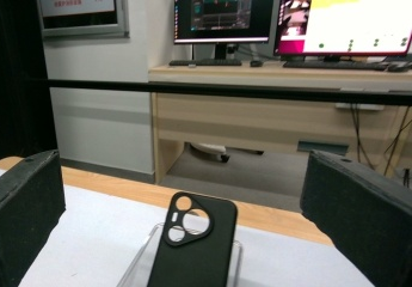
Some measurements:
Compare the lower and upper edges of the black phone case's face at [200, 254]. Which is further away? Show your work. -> Normal (right, down, forward): x=-0.09, y=-0.56, z=-0.82
Result: Upper
